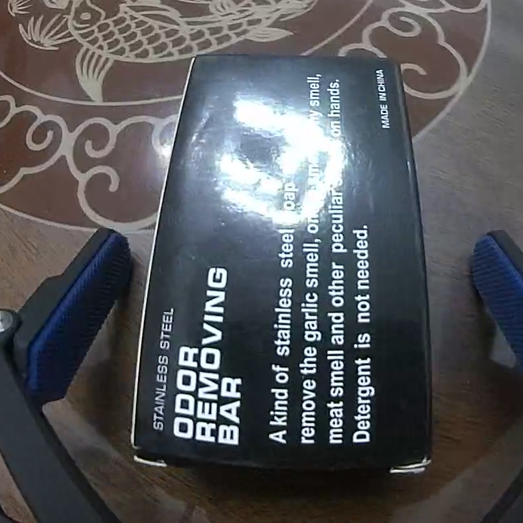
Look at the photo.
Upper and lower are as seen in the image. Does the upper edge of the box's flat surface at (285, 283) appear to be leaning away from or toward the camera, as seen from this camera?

Away from the camera

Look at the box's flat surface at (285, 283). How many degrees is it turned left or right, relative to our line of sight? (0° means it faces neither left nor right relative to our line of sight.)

Left by 1°

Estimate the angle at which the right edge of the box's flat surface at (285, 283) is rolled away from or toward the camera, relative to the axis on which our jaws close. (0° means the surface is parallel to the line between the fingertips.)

0°

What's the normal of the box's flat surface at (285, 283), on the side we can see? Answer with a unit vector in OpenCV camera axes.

x=-0.07, y=-0.25, z=-0.97

